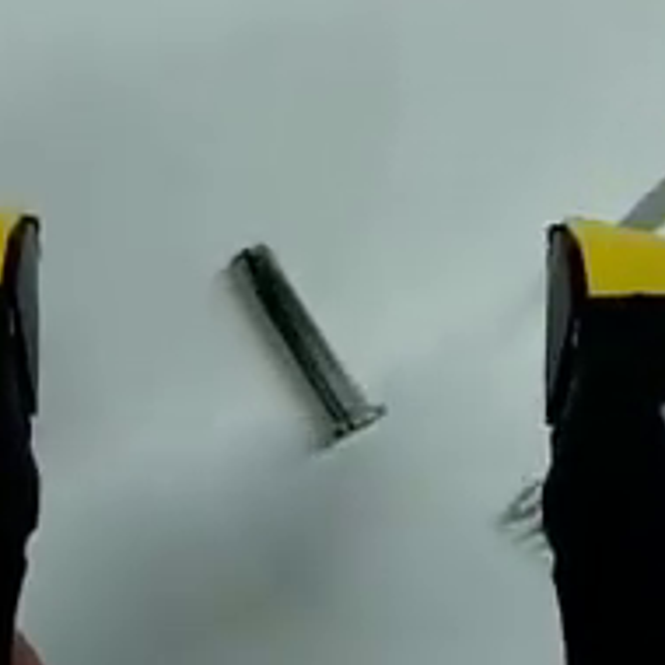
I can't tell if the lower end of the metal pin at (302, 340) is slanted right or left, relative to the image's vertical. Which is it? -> right
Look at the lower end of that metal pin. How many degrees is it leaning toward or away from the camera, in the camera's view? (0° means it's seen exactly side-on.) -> 8 degrees toward the camera
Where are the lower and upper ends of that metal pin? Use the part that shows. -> (361, 430) and (245, 248)
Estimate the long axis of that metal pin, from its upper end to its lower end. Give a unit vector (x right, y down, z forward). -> x=0.52, y=0.85, z=-0.12
